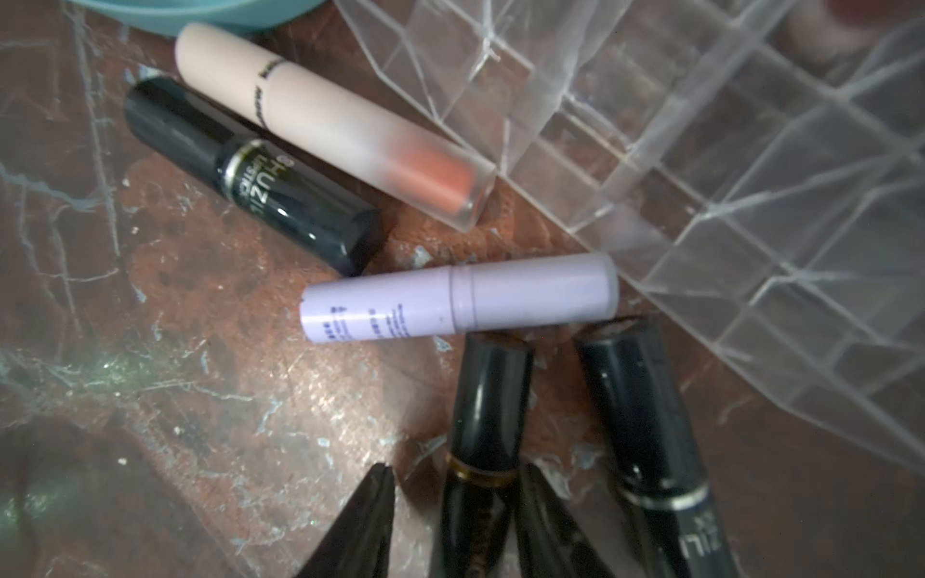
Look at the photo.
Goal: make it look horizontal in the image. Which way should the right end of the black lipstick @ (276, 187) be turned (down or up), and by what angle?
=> turn it up by 33°
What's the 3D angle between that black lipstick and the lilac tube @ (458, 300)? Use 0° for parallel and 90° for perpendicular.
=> 37°
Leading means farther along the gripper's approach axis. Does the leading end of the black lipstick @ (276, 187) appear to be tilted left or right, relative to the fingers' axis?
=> left
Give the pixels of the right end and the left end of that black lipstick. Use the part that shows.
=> (376, 253) and (130, 90)
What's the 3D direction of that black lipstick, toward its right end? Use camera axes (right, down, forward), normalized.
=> [0.85, 0.52, -0.06]
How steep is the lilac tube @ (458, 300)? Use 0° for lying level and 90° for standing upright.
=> 3°
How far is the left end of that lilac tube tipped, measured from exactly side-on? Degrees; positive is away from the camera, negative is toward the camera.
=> 5
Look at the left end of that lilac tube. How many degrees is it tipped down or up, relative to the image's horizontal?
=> down by 6°
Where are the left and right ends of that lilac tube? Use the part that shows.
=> (300, 316) and (618, 284)
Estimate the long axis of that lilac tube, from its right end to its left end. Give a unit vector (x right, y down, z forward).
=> [-0.99, 0.10, 0.05]
